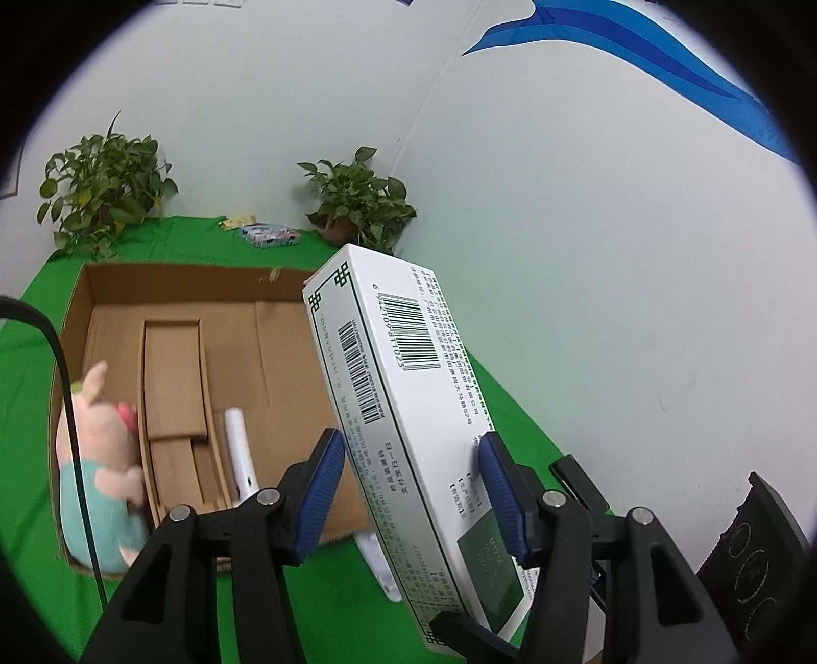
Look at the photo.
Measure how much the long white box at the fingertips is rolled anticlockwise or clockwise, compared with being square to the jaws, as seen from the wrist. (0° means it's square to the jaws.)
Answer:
anticlockwise by 18°
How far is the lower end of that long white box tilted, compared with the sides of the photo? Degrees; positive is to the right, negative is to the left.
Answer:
16
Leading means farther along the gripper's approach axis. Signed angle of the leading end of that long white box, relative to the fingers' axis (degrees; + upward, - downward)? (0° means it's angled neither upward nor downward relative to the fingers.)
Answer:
59
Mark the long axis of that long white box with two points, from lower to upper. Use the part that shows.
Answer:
[475, 644] and [359, 242]
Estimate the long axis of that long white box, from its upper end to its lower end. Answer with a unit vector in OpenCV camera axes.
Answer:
(0.27, 0.91, -0.32)
